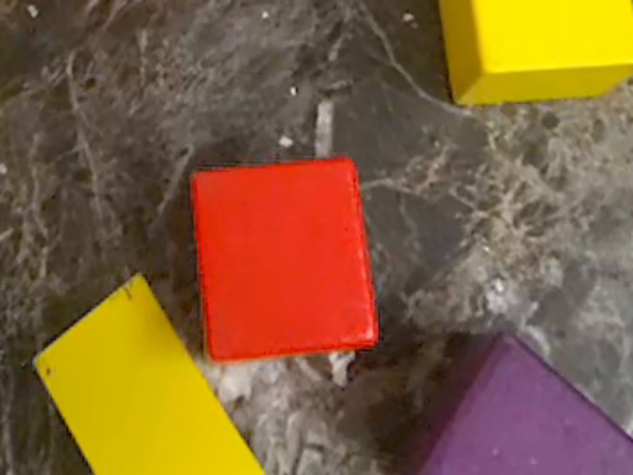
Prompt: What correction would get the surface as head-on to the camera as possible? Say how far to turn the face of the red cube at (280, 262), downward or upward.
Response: turn it 3° downward

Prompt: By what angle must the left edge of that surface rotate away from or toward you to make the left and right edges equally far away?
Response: turn it 3° away from me

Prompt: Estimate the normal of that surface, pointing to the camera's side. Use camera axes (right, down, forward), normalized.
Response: [0.09, -0.06, -0.99]

